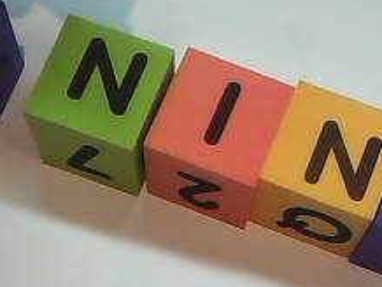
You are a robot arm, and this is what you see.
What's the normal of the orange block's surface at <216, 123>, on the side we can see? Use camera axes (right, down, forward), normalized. [0.04, -0.43, -0.90]
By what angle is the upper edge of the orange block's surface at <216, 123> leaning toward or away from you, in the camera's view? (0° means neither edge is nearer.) 27 degrees away from me.
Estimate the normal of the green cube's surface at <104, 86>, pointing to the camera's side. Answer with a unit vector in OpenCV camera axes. [0.03, -0.45, -0.89]
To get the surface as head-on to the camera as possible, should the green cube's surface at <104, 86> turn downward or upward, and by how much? Turn it 31 degrees downward.
